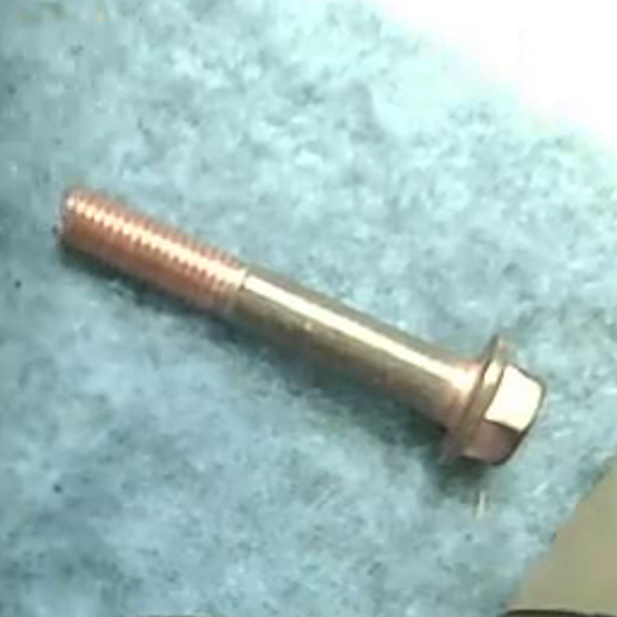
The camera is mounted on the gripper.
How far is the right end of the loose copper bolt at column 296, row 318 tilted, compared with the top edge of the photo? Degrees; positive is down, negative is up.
25
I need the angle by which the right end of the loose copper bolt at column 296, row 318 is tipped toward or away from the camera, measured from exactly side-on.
4° toward
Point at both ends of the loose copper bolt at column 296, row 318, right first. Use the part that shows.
column 532, row 426 and column 59, row 209
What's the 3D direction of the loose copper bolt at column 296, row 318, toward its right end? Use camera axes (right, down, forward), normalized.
[0.91, 0.41, -0.06]
